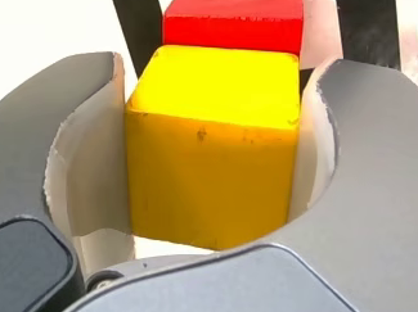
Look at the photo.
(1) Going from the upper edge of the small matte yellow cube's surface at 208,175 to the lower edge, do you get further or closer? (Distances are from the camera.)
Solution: Further.
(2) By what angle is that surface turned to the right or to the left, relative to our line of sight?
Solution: Left by 11°.
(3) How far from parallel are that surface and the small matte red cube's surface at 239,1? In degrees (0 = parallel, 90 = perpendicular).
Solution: 84°.
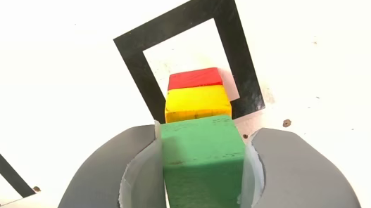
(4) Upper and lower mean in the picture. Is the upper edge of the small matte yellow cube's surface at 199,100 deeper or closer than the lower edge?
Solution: Deeper.
